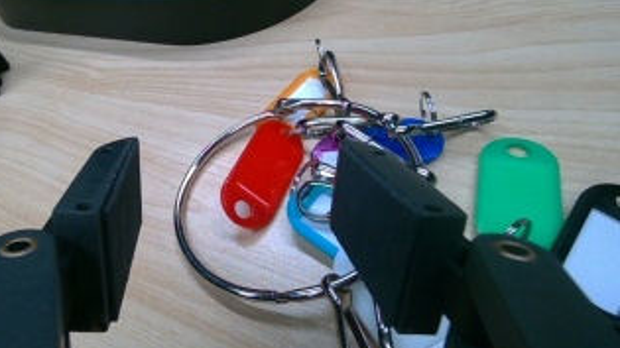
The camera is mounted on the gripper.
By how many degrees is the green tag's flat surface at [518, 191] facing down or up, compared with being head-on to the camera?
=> Up by 40°
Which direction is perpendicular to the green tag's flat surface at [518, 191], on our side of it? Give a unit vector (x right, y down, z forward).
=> x=-0.10, y=-0.65, z=-0.75
